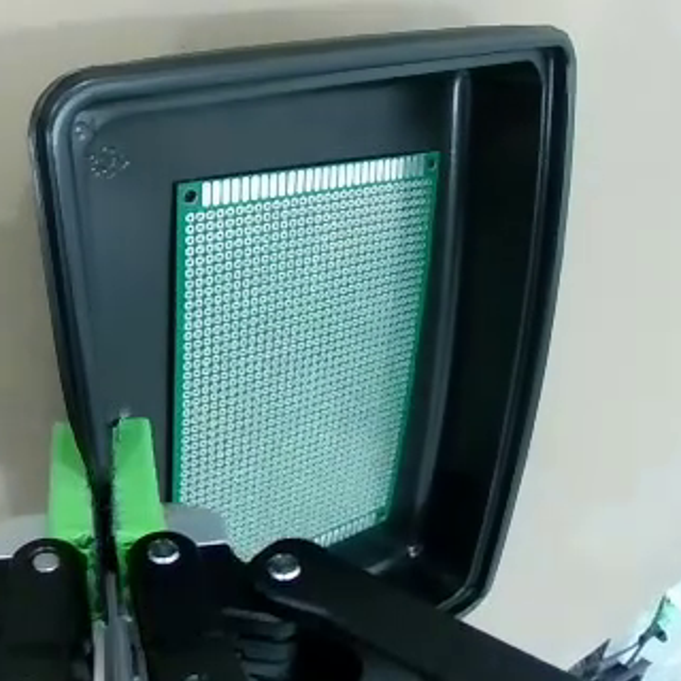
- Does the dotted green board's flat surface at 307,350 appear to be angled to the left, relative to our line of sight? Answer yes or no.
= no
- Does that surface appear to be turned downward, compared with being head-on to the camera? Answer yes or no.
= yes
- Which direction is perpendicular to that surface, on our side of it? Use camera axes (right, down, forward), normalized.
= [0.59, 0.43, -0.68]
